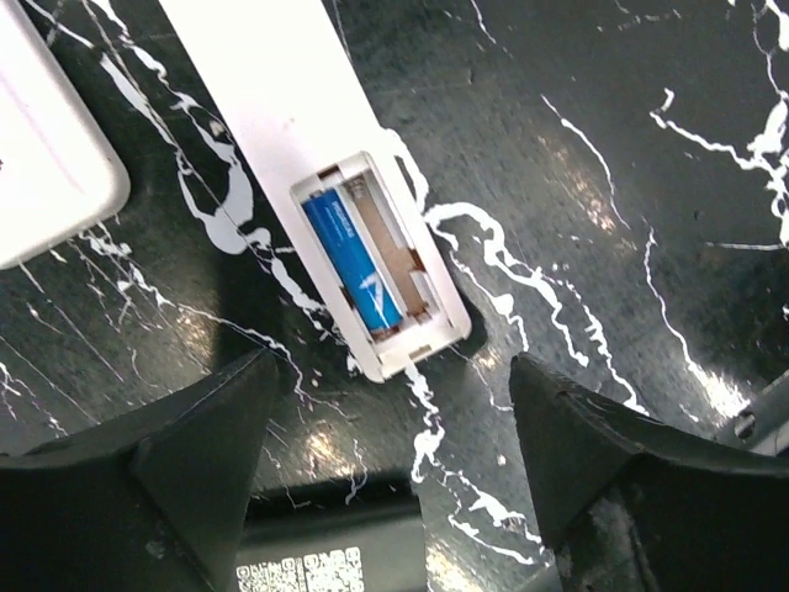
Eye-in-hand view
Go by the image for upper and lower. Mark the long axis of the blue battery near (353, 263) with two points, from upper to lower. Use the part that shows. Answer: (317, 195) and (388, 329)
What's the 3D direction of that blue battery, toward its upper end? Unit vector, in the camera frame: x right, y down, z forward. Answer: (-0.43, -0.85, -0.29)
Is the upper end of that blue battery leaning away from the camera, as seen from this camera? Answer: No
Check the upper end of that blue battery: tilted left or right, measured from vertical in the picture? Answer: Left
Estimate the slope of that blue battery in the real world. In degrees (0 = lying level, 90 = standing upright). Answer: 2°
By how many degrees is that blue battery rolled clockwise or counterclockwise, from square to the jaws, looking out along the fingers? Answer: 30° counterclockwise
